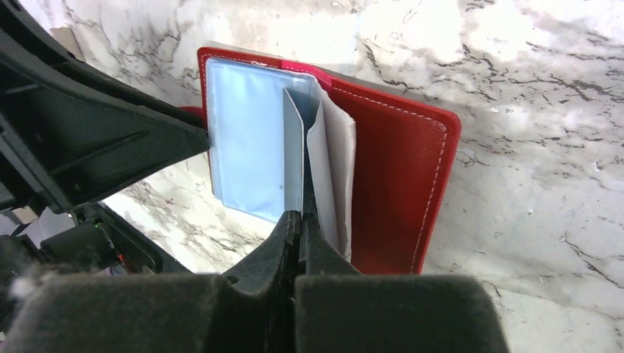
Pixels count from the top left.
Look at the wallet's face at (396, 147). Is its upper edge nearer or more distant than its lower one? nearer
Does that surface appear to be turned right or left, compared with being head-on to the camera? left
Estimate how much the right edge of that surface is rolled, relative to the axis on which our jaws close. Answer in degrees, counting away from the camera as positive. -29
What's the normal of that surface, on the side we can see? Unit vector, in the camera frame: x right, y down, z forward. [-0.50, 0.37, -0.79]
